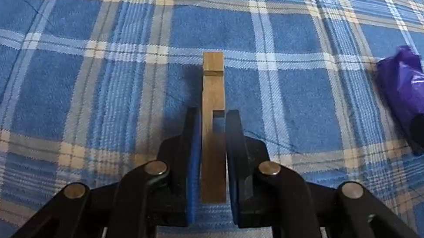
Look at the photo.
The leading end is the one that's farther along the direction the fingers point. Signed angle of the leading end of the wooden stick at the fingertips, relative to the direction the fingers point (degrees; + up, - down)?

35

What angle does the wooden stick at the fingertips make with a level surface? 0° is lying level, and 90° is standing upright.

4°

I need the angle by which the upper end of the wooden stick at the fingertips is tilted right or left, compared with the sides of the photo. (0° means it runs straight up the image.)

0°

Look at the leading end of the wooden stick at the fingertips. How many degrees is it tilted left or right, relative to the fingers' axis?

0°

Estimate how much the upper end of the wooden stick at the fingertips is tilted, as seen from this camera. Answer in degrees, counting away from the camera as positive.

25

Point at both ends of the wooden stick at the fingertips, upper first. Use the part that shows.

column 212, row 51 and column 213, row 203

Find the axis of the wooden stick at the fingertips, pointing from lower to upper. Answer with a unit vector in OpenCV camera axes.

x=0.00, y=-0.91, z=0.42

